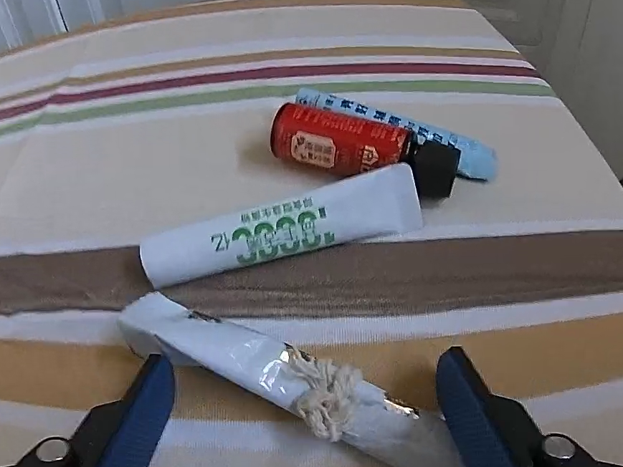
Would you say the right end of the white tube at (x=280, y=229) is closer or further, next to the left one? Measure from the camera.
further
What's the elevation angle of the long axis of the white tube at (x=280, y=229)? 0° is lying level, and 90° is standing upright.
2°
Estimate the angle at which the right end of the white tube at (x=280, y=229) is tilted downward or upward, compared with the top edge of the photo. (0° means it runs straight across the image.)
15° upward
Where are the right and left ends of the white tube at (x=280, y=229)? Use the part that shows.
(x=418, y=193) and (x=142, y=266)
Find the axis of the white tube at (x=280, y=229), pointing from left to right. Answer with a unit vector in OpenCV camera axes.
(0.94, -0.25, 0.21)
